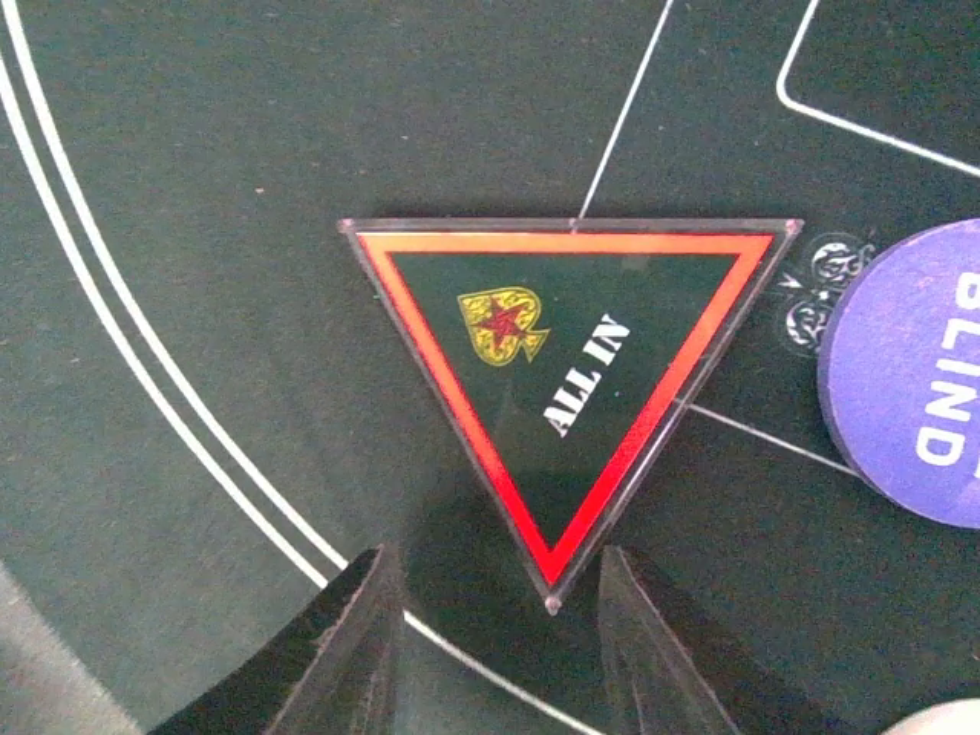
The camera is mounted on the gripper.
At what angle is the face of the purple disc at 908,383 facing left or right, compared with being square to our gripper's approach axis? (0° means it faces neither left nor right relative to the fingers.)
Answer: Left by 8°
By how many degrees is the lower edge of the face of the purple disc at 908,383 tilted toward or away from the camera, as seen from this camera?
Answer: Away by 3°
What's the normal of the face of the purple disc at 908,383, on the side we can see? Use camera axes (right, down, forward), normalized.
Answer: [-0.14, 0.02, -0.99]
